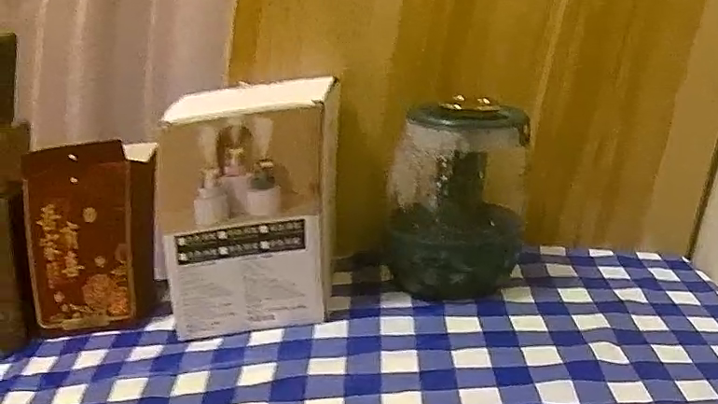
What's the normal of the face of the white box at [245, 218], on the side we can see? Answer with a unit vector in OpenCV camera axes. x=-0.04, y=0.28, z=-0.96
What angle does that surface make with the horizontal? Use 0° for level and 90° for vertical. 90 degrees
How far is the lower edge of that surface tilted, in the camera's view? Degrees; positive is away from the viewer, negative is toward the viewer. 17
